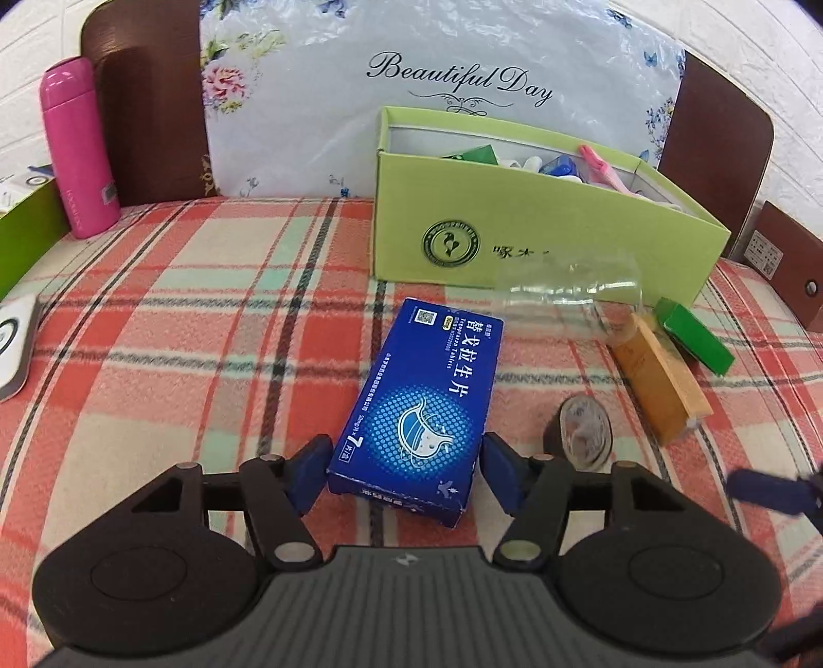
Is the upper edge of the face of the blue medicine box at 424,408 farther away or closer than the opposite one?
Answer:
farther away
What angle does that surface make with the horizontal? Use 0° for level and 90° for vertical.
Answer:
4°
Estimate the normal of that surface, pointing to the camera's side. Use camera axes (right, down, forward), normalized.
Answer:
x=0.05, y=-0.70, z=-0.72
